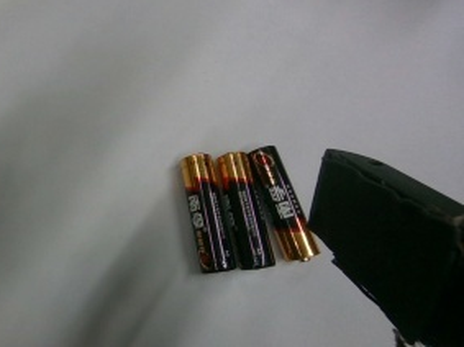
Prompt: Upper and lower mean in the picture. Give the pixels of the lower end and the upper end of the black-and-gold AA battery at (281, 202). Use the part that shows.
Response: (302, 261) and (261, 147)

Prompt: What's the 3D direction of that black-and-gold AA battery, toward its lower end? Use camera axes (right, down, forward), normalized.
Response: [0.29, 0.95, -0.13]

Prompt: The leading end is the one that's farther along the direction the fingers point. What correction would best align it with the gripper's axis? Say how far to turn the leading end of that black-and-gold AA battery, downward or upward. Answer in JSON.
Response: {"turn": "down", "degrees": 56}

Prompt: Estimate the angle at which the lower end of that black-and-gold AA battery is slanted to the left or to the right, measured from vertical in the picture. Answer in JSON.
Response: {"direction": "right", "degrees": 20}

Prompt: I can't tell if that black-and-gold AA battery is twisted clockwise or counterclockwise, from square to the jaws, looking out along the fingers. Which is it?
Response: CCW

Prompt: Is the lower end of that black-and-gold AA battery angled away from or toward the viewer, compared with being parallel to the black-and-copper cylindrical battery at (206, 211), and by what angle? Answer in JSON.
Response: {"direction": "away", "degrees": 4}

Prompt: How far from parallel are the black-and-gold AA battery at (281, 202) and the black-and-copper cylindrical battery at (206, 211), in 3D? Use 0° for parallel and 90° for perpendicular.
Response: 6°

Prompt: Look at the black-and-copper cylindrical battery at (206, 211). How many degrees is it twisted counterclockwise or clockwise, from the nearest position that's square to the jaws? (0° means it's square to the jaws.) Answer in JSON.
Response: {"direction": "CCW", "degrees": 9}

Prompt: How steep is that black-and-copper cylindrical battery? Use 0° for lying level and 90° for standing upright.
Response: 1°

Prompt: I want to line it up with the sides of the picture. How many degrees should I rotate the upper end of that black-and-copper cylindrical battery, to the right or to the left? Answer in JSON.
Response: {"turn": "right", "degrees": 12}

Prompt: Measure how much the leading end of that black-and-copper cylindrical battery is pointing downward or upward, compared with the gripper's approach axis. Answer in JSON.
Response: {"direction": "up", "degrees": 54}

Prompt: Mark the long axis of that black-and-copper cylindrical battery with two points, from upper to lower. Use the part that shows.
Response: (194, 154) and (219, 270)

